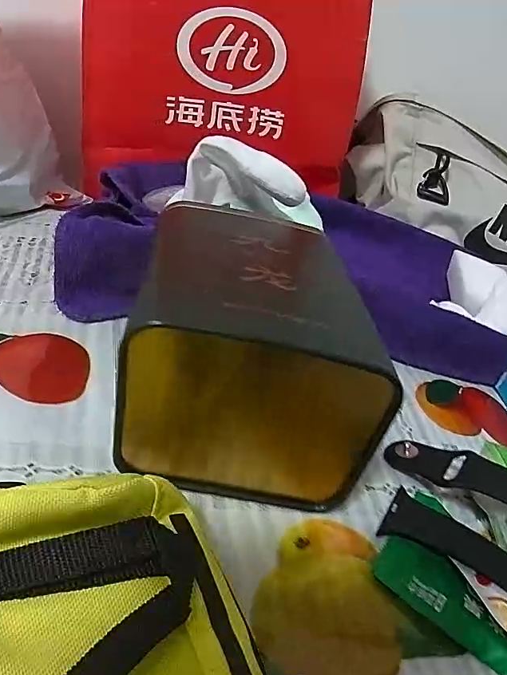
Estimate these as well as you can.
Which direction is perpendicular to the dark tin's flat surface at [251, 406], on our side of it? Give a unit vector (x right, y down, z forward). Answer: (0.03, 0.52, -0.85)
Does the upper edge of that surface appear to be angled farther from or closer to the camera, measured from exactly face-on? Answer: closer
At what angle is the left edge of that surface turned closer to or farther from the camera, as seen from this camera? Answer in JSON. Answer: {"direction": "closer", "degrees": 1}
